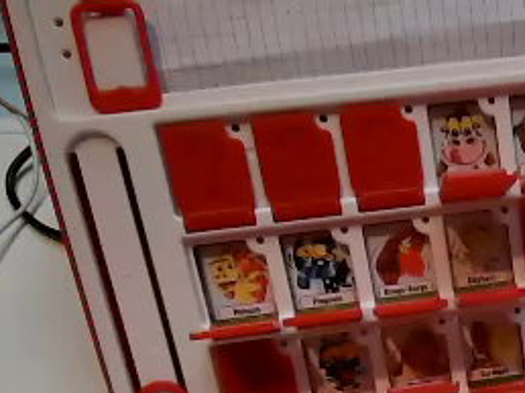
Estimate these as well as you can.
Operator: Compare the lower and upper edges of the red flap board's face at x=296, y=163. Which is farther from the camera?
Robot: Upper.
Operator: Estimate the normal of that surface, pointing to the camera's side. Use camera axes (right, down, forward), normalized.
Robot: [-0.16, -0.11, -0.98]
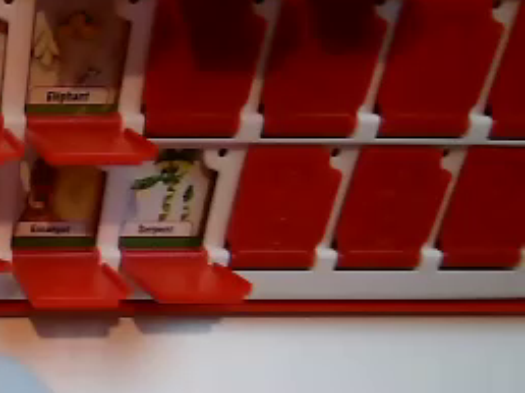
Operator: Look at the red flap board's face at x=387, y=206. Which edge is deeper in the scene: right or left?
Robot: Right.
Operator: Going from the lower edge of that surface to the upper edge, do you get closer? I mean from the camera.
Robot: Yes.
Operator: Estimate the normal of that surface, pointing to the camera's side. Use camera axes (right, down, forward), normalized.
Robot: [0.43, 0.33, -0.84]
